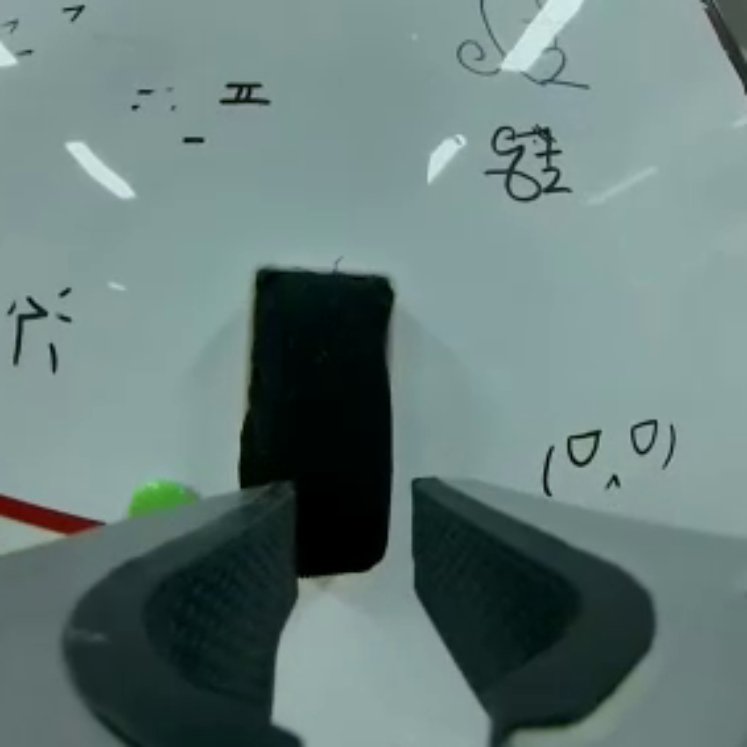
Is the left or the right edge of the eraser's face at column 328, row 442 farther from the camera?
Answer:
right
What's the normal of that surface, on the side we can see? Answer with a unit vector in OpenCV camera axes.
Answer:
x=0.26, y=0.02, z=-0.97
